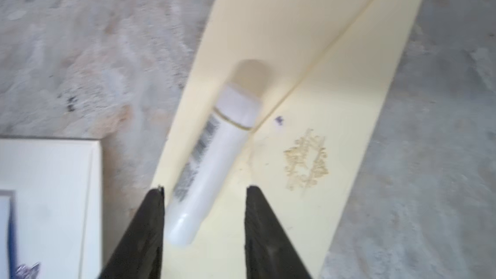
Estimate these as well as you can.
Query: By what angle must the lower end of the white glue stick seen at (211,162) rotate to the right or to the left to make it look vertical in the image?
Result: Turn it 27° right
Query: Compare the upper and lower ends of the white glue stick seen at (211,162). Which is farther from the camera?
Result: Lower
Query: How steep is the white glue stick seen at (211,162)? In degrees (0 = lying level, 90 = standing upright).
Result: 3°
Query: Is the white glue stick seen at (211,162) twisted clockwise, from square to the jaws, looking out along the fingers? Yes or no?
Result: Yes
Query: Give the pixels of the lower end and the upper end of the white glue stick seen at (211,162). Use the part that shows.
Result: (169,242) and (247,92)
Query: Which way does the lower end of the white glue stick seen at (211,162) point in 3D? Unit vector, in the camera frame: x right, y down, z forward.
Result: (-0.49, 0.82, 0.30)
